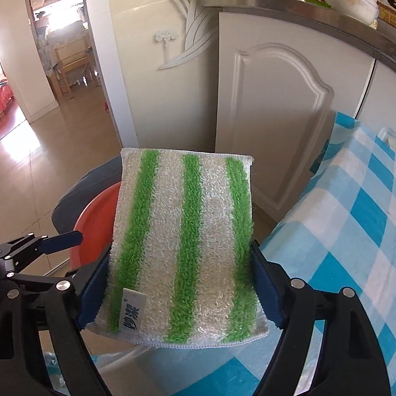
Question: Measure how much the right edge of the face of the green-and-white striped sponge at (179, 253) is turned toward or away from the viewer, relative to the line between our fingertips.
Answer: Away from the viewer by 2°.

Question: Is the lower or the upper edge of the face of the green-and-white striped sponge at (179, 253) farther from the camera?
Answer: The upper edge.

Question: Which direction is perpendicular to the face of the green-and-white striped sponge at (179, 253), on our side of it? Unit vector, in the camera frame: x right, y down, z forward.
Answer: x=0.11, y=-0.45, z=-0.89

